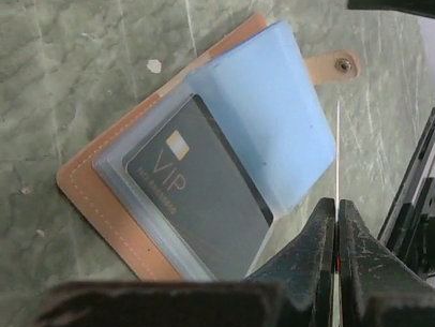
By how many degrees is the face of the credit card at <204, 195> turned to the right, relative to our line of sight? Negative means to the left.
45
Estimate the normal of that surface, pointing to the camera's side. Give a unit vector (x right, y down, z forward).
x=0.73, y=-0.06, z=-0.68
